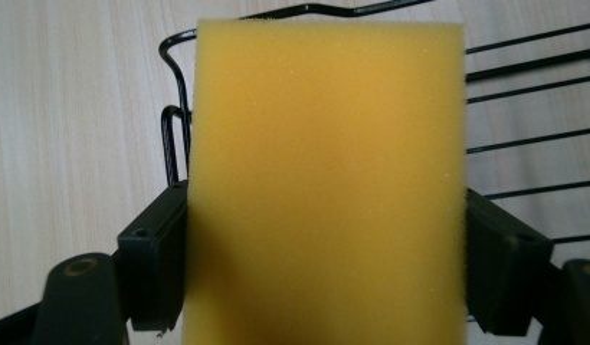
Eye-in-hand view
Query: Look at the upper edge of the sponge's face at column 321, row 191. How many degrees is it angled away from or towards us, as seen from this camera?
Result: towards us by 3 degrees
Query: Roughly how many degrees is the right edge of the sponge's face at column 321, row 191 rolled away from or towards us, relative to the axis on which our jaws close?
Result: towards us by 2 degrees
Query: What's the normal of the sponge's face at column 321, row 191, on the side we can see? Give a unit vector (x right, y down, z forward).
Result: x=0.01, y=0.00, z=-1.00
